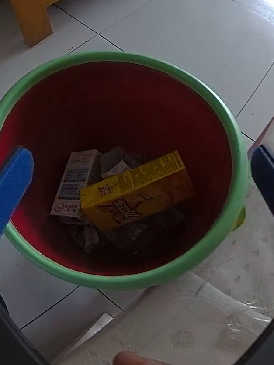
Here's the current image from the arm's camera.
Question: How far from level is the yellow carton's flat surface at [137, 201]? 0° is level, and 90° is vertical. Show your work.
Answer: Normal (right, down, forward): [0.28, 0.72, -0.63]
Up: [-0.01, -0.28, -0.96]
Result: 67°

